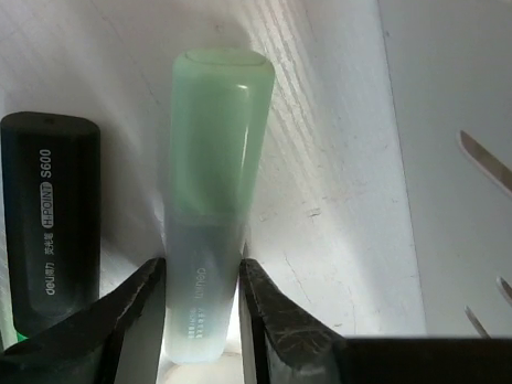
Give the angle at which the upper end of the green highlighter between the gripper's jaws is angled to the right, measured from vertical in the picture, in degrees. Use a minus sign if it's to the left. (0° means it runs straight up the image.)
4

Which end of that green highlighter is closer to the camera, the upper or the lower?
the upper end

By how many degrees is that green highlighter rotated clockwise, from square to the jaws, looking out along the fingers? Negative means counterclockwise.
5

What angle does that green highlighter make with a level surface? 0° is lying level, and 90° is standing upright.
2 degrees

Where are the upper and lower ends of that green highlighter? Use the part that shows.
(221, 46) and (196, 365)

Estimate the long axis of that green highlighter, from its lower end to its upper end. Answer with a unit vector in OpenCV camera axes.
[0.13, -0.81, -0.57]

